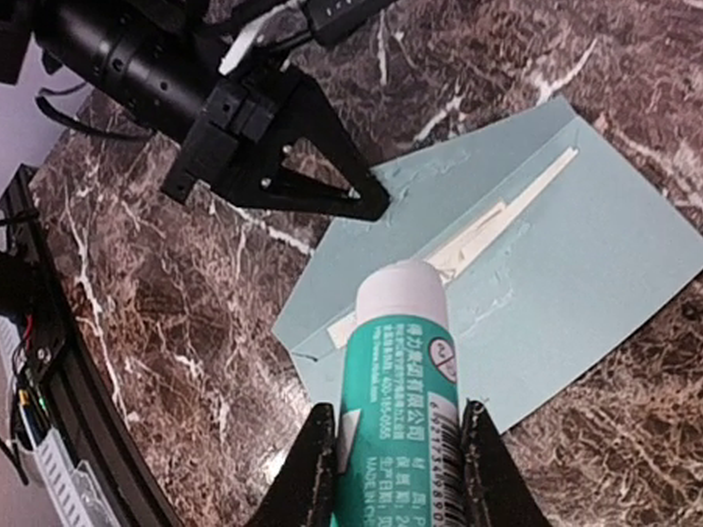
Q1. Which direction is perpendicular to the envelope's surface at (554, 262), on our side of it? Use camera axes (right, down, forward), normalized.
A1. x=-0.47, y=-0.27, z=-0.84

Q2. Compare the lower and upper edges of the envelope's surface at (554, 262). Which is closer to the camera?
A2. Lower.

